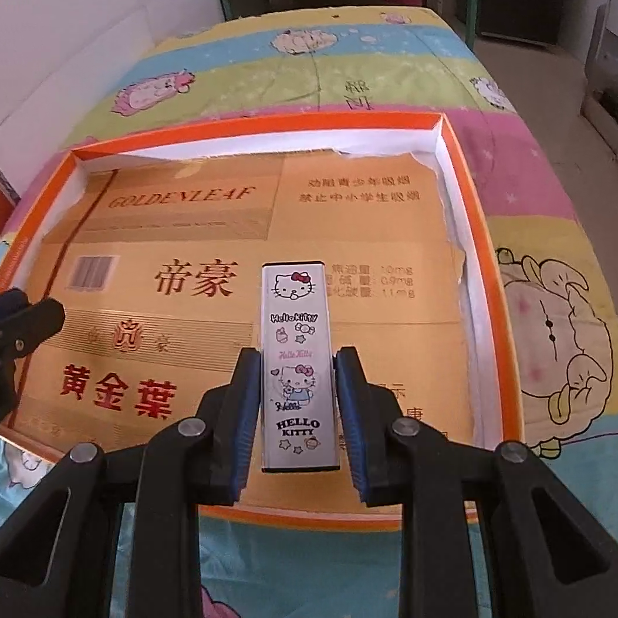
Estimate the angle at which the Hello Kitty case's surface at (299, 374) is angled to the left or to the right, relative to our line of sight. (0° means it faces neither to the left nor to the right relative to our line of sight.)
to the left by 6°

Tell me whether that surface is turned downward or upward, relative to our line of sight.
upward

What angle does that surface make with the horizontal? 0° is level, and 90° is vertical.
2°

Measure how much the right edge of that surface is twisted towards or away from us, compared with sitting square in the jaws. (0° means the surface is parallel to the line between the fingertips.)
towards us by 5°

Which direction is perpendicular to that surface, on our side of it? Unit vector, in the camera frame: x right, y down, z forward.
(-0.07, -0.49, -0.87)

